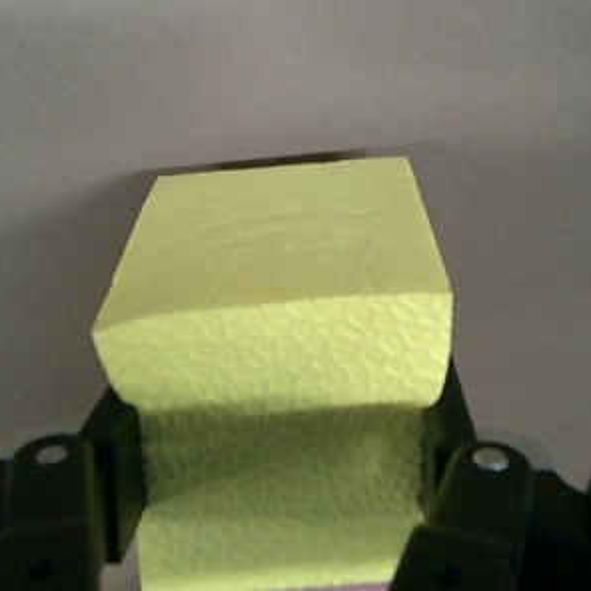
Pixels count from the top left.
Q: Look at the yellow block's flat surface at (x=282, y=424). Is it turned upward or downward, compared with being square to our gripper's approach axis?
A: downward
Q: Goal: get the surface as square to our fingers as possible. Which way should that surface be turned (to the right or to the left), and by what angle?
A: turn it 3° to the left
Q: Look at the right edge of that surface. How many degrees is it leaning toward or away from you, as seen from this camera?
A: 1° toward me
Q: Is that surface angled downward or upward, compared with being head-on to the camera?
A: downward
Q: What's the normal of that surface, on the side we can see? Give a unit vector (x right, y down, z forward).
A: [0.00, 0.45, -0.89]
